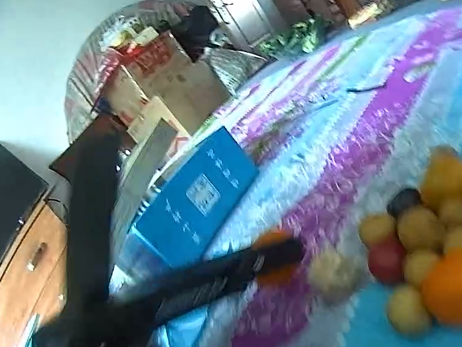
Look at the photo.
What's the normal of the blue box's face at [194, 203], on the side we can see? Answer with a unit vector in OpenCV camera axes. [0.55, -0.31, -0.77]
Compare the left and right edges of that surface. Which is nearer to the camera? left
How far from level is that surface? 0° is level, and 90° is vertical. 86°
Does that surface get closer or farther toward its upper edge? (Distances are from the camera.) farther
